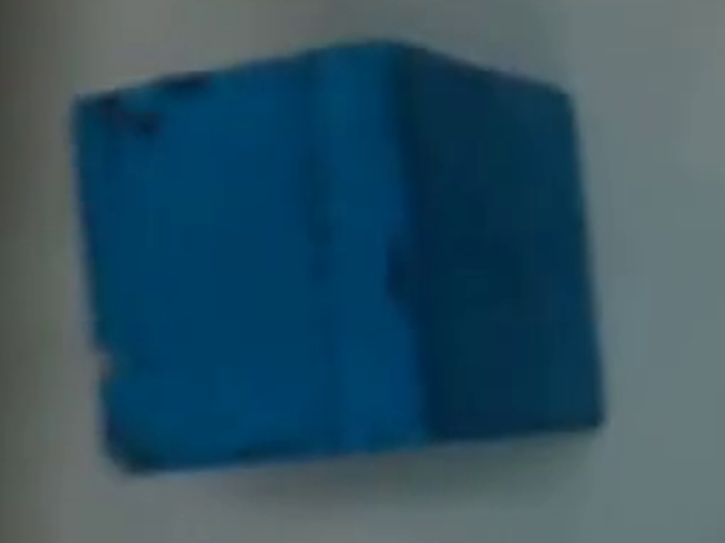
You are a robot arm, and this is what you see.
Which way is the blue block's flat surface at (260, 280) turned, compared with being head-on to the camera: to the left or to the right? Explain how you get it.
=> Normal (right, down, forward): [-0.64, -0.06, -0.76]
Result: Left
